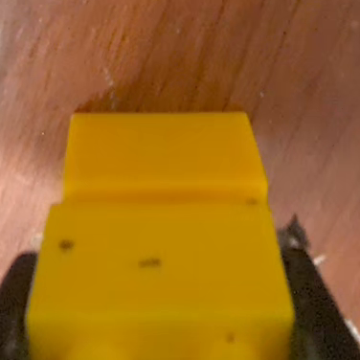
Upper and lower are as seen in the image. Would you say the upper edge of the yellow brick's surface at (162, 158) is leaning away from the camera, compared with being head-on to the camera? yes
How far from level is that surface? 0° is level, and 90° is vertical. 82 degrees
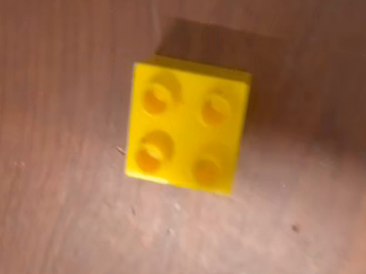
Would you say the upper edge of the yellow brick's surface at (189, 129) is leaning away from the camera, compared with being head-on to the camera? no
